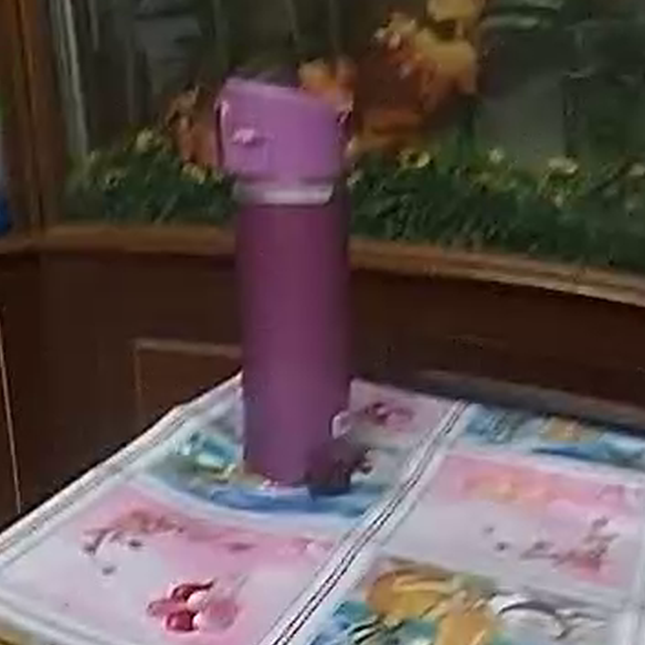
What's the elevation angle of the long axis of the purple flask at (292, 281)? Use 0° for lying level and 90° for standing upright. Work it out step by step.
Ends: upper (281, 79); lower (295, 485)
Axis, lower to upper (right, down, forward): [0.01, -0.97, -0.24]
Up: [0.06, -0.97, -0.24]
Result: 88 deg

